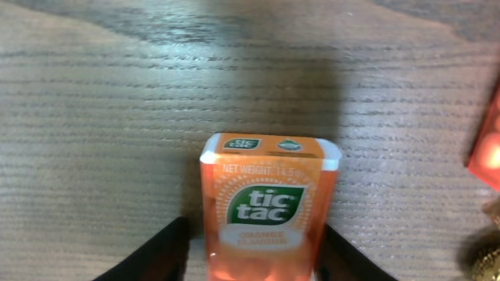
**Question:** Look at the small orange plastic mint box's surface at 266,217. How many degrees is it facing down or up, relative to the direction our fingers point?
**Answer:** 5° up.

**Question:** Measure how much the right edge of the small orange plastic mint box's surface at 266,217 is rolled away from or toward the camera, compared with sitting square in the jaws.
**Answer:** 4° away.

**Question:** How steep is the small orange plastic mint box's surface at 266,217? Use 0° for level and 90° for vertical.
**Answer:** 2°.

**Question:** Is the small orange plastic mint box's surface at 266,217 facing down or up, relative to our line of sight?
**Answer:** Down.

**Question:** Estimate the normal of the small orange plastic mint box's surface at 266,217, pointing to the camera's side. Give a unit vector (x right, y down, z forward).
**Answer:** (0.03, 0.37, -0.93)

